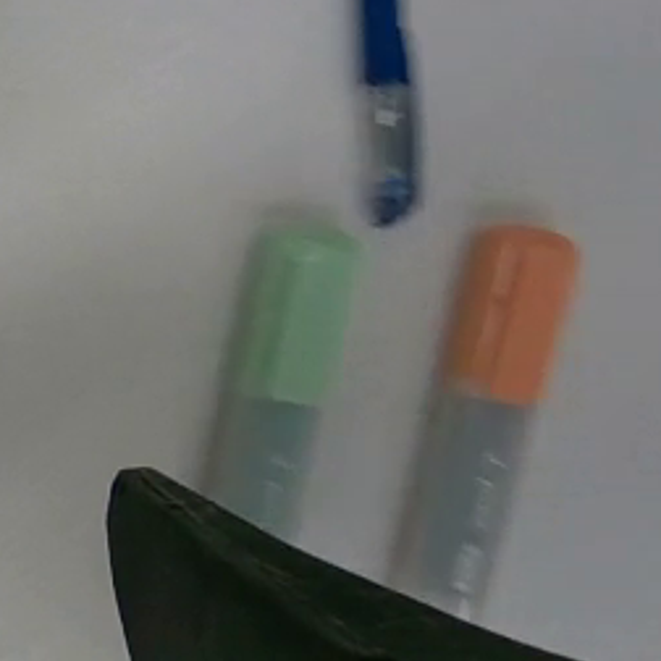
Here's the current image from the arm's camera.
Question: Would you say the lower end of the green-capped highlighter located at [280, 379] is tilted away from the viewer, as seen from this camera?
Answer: yes

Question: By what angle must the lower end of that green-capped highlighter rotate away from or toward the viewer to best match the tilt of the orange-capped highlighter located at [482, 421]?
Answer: turn it away from the viewer by 3 deg

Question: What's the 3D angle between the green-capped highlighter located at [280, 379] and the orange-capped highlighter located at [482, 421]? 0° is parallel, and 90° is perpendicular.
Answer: 4 deg

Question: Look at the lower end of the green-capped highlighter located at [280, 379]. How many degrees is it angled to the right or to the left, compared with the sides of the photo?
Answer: left by 13 deg

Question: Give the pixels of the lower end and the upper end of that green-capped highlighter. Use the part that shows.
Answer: [246, 528] and [314, 225]

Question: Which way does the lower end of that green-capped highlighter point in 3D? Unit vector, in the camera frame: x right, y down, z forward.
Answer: x=-0.20, y=0.96, z=0.18

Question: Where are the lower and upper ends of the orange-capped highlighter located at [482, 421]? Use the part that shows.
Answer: [436, 609] and [528, 227]

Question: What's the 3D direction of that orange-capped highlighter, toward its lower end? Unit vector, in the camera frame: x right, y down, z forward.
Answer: x=-0.15, y=0.96, z=0.24

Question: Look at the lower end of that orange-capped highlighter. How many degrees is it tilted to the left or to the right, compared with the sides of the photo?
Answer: left by 13 deg

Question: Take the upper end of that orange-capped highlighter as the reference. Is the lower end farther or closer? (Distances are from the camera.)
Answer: farther

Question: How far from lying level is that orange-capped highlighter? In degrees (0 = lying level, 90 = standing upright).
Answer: 10 deg

